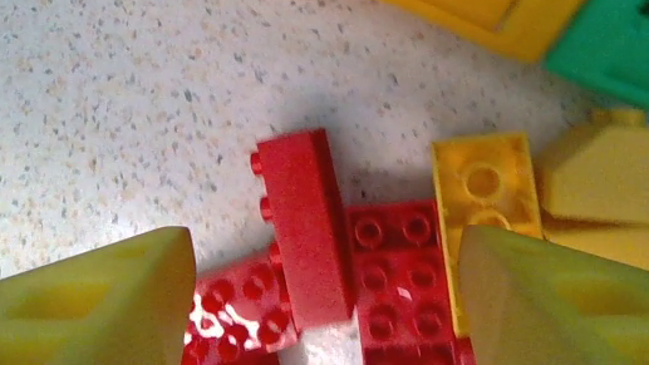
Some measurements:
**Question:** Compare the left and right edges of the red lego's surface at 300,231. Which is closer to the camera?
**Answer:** Right

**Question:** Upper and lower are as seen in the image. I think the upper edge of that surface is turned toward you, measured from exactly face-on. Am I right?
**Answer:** Yes

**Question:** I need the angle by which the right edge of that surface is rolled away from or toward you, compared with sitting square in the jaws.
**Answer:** 9 degrees toward

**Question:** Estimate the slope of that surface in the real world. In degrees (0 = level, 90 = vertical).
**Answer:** 1 degree

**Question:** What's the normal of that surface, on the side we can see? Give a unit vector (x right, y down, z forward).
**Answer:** (-0.16, 0.14, -0.98)

